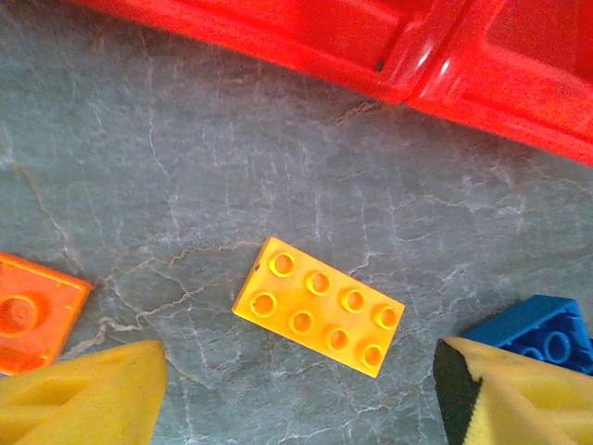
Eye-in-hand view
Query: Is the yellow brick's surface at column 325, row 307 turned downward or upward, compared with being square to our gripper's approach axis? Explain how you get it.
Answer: Normal (right, down, forward): [0.28, -0.07, -0.96]
Fingers: [0.00, -0.43, 0.90]
Result: upward
